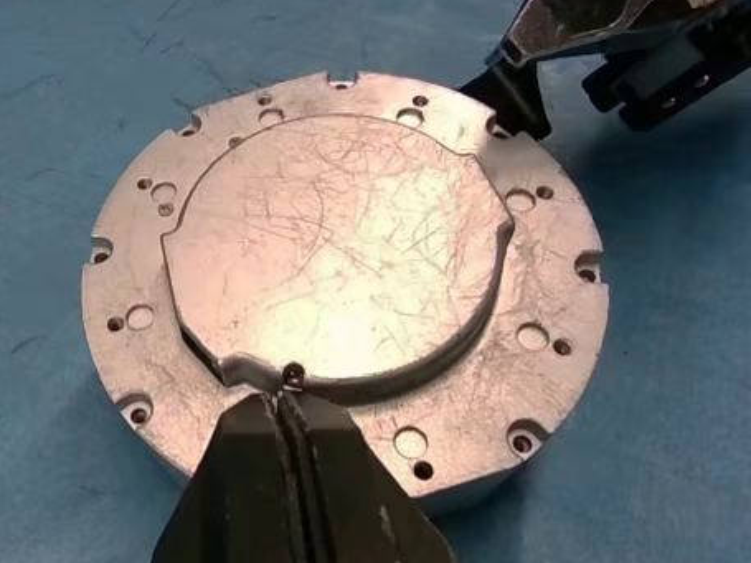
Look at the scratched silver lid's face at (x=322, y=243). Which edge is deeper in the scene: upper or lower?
upper

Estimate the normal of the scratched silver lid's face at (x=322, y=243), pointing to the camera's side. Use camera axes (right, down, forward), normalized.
x=0.08, y=-0.53, z=-0.85

